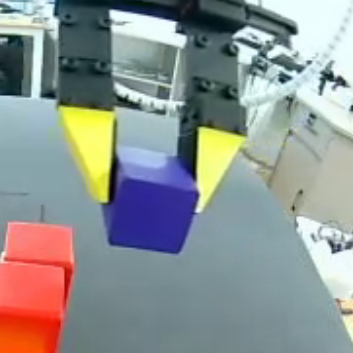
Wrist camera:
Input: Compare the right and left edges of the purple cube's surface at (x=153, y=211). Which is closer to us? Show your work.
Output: Normal (right, down, forward): [0.23, 0.34, -0.91]
Result: Left
